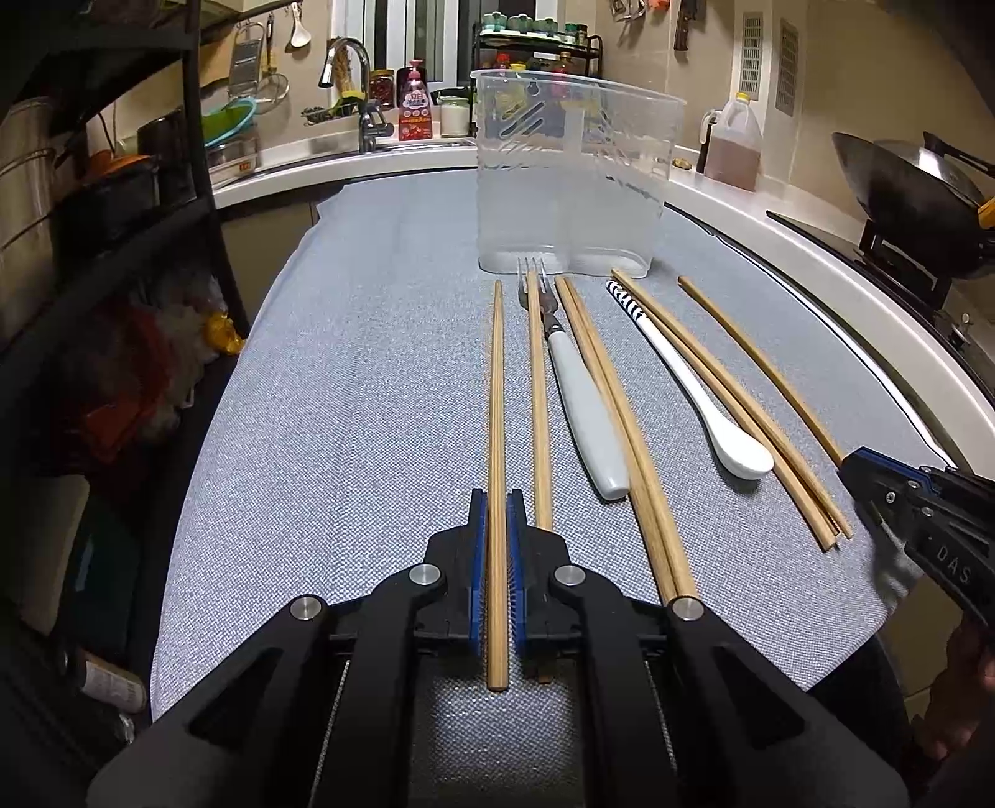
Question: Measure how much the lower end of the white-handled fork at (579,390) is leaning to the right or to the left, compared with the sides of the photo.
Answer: 20 deg right

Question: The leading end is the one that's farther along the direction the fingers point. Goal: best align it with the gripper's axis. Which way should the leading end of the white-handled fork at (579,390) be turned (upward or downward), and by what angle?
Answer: turn it 26 deg down

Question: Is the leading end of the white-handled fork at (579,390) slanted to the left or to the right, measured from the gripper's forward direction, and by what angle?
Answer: 5 deg left

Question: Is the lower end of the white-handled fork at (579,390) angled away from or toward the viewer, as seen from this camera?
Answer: toward

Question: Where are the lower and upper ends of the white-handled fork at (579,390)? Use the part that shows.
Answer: (617,502) and (535,280)

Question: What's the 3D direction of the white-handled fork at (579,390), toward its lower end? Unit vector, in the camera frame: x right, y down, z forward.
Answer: [0.08, 0.66, -0.74]

